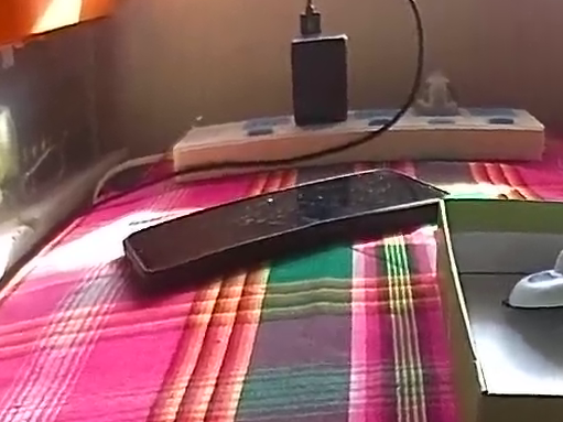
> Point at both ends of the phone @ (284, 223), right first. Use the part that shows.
(442, 190) and (128, 271)
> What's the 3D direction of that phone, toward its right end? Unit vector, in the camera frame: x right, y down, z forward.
x=0.92, y=-0.21, z=0.32
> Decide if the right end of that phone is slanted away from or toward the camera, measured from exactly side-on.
Away.
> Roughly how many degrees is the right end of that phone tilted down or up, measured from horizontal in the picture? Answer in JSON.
{"direction": "up", "degrees": 14}
